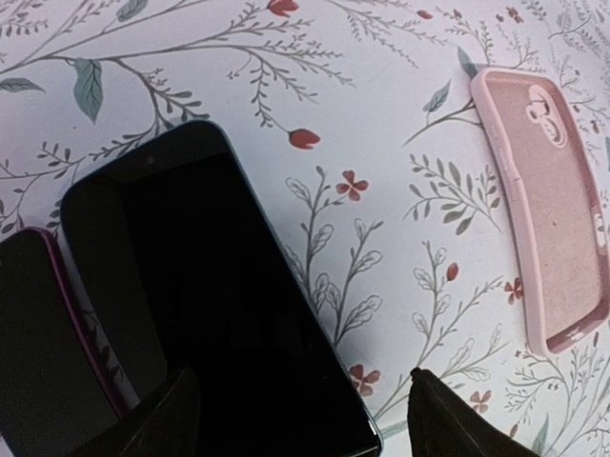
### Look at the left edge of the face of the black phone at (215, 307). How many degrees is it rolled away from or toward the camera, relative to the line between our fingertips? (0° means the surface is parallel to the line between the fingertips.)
Toward by 7 deg

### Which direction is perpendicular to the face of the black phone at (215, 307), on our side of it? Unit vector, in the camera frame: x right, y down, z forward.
x=0.13, y=-0.14, z=-0.98

